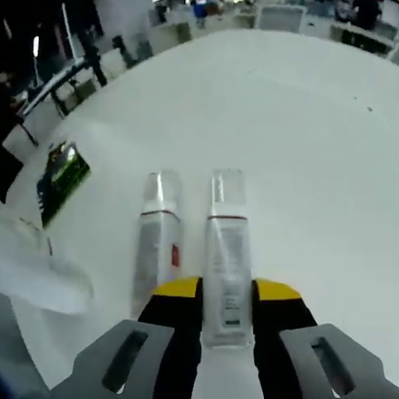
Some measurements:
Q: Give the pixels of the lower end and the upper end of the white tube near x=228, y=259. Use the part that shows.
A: x=228, y=347 and x=228, y=169
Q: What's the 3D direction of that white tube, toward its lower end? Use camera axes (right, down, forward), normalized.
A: [-0.09, 0.81, -0.58]
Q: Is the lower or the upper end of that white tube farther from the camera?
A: the upper end
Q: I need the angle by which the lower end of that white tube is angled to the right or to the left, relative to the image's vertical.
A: 0 degrees
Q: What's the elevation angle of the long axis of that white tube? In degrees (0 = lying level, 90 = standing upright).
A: 4 degrees
